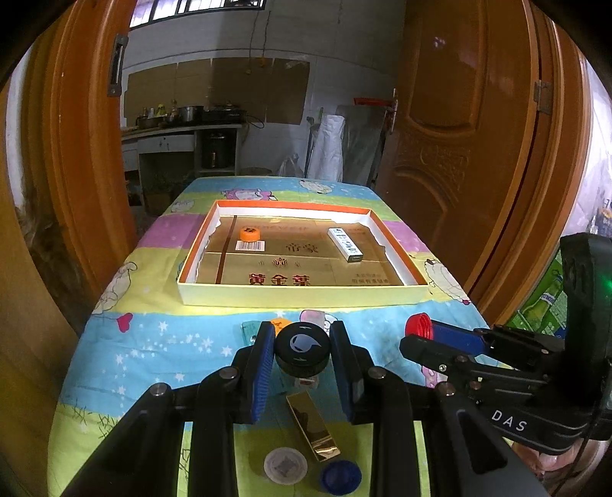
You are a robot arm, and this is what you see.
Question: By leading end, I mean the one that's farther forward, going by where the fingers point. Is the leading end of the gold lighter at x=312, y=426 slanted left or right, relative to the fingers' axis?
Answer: Left.

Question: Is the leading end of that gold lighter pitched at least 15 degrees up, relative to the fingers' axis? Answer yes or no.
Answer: Yes.

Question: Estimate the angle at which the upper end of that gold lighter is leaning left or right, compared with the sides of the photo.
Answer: 27 degrees left.

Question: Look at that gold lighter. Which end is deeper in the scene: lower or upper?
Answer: The upper end.

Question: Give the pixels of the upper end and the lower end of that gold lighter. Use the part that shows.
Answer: x=295, y=392 and x=329, y=459

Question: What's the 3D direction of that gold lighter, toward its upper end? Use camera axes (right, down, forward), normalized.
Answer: [-0.41, -0.53, 0.74]

